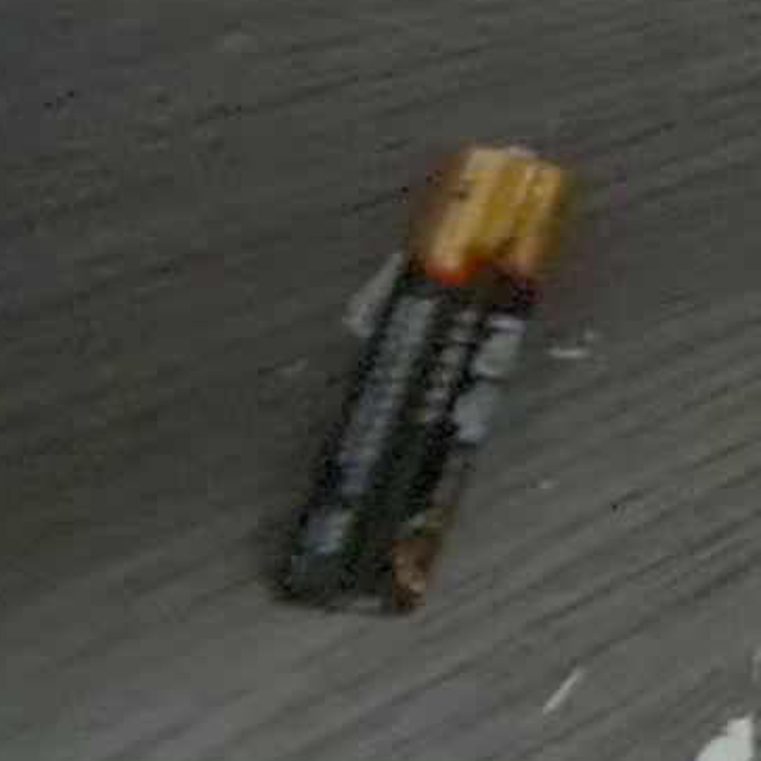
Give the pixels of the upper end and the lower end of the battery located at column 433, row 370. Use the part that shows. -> column 516, row 148 and column 343, row 607
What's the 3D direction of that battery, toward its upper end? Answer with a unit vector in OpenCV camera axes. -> (0.25, -0.96, 0.07)
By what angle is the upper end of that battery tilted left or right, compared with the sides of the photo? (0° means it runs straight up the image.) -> Right by 21 degrees
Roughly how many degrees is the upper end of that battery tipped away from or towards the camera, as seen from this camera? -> Away by 5 degrees
